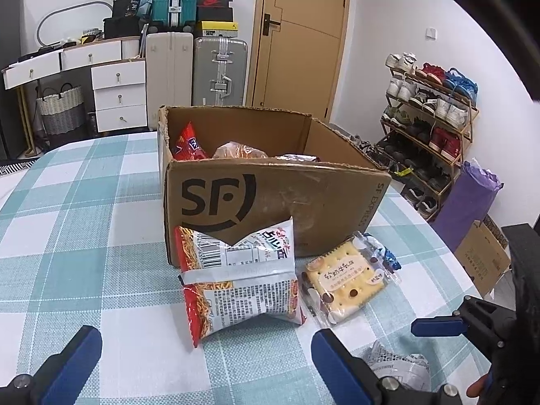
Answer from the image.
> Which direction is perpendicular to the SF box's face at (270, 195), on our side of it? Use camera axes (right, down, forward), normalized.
(0.34, 0.56, -0.75)
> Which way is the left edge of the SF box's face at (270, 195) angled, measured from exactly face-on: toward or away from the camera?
toward
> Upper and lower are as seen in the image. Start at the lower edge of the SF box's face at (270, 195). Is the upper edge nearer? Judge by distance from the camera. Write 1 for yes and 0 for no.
1
